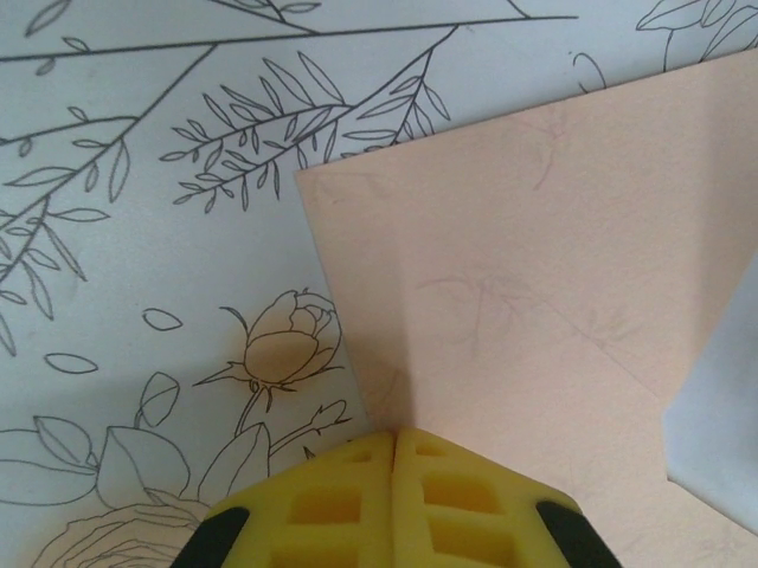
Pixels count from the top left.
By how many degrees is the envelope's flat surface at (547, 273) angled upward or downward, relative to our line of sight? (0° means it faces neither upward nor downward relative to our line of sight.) 14 deg downward
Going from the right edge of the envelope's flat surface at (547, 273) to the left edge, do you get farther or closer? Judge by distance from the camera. closer
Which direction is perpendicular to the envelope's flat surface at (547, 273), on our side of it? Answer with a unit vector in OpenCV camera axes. [0.24, 0.22, -0.95]
